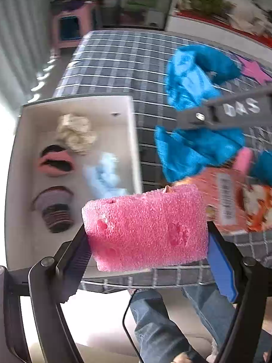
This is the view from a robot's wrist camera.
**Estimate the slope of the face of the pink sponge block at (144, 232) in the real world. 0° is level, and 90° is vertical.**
21°.

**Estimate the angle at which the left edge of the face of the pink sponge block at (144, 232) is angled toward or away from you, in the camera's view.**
1° away.

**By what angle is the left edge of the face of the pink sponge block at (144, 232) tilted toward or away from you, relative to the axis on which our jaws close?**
1° away.

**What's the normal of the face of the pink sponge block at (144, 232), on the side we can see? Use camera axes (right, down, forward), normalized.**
(-0.06, 0.04, -1.00)

